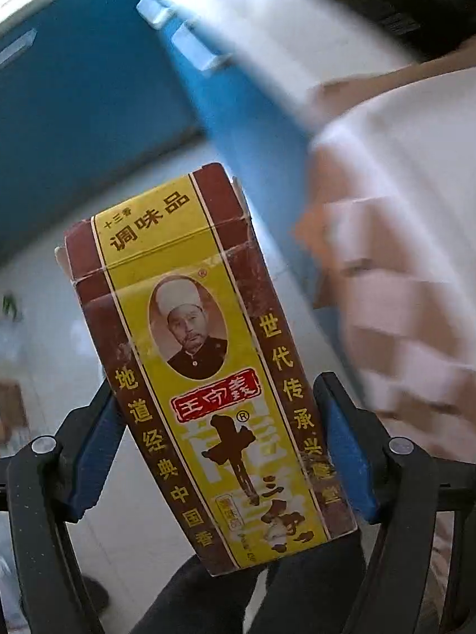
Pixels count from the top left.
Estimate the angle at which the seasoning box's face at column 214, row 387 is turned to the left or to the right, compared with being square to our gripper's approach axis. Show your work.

Normal (right, down, forward): x=0.03, y=0.01, z=-1.00
Fingers: x=-0.05, y=-0.35, z=0.94
Result: to the left by 1°

